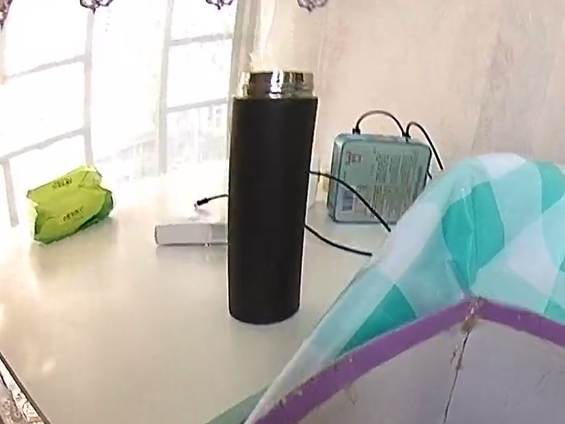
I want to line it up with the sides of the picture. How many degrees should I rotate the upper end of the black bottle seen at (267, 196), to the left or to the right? Turn it 4 deg left.
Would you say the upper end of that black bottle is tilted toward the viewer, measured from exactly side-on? Yes.
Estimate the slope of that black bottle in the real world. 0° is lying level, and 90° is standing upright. 87 deg.
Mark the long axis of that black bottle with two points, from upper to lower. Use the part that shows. (280, 69) and (263, 324)
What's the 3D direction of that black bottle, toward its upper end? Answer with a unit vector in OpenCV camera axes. (0.03, -0.96, -0.29)
